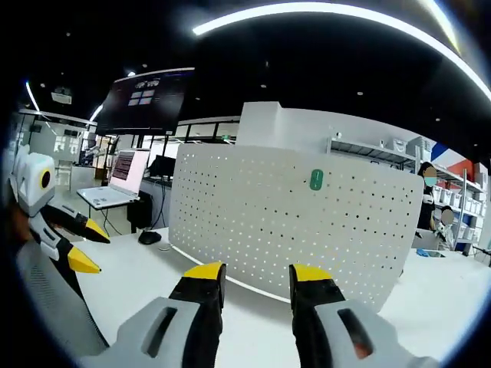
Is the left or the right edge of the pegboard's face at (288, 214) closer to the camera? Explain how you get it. Normal (right, down, forward): [-0.45, -0.04, -0.89]
Result: The right edge.
